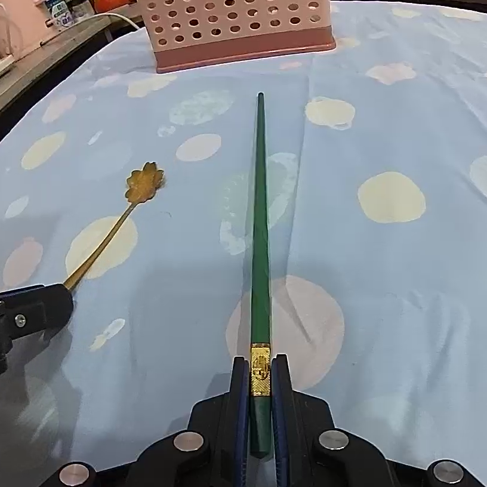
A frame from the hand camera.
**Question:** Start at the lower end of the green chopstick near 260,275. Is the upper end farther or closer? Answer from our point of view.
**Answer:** farther

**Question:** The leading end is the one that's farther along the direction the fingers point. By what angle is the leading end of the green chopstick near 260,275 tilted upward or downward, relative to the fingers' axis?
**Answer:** up by 38°

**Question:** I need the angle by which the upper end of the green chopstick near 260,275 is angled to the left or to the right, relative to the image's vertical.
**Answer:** 0°

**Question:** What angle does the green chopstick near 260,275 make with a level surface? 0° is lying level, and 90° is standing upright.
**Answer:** 1°

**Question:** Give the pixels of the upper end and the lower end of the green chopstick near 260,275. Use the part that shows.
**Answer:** 260,92 and 261,457

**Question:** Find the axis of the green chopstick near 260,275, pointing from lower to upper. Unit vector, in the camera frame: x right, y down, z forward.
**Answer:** [0.03, -0.74, 0.67]

